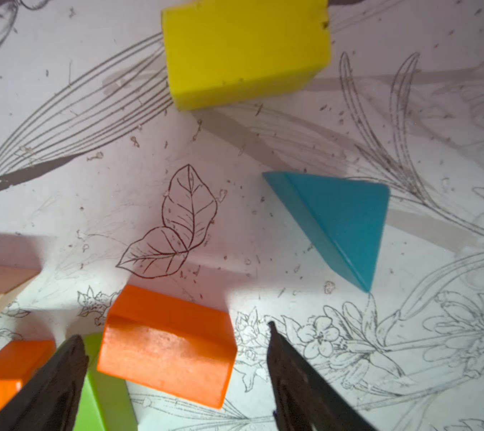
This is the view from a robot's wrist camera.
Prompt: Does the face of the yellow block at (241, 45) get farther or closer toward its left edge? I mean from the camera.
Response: closer

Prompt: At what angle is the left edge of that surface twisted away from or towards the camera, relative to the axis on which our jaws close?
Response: away from the camera by 6 degrees

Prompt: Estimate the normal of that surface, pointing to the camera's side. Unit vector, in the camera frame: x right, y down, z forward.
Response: (0.16, 0.14, -0.98)

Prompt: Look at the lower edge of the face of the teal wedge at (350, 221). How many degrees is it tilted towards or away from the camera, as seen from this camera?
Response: away from the camera by 11 degrees

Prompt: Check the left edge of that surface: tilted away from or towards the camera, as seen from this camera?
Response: towards the camera

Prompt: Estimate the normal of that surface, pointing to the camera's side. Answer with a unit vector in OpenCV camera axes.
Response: (0.16, 0.14, -0.98)

